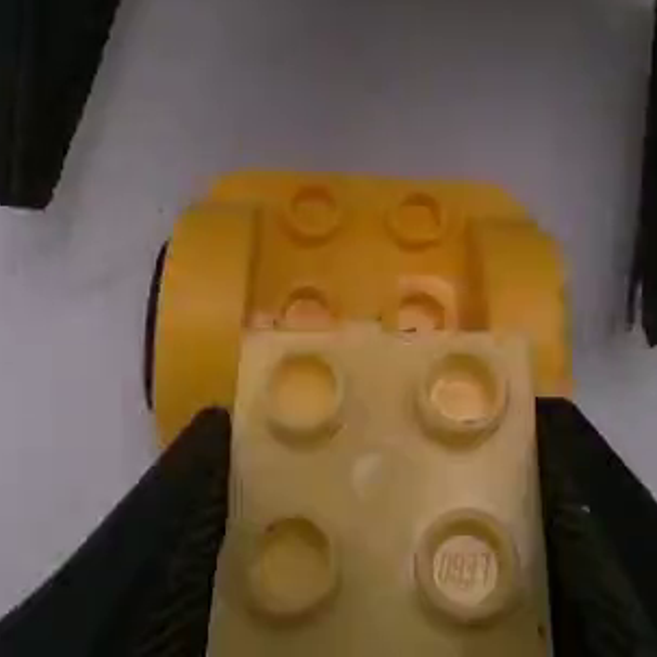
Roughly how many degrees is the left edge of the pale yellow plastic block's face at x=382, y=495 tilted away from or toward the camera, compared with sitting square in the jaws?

away by 2°

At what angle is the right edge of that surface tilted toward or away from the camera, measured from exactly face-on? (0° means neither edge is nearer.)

toward by 2°

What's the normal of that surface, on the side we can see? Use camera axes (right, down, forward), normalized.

(-0.09, -0.27, -0.96)

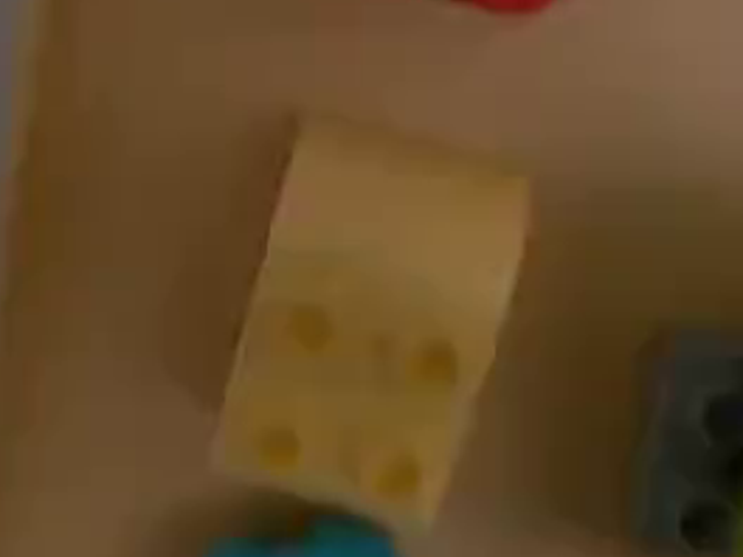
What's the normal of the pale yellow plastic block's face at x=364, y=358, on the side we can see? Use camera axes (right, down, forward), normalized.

(0.03, 0.15, -0.99)

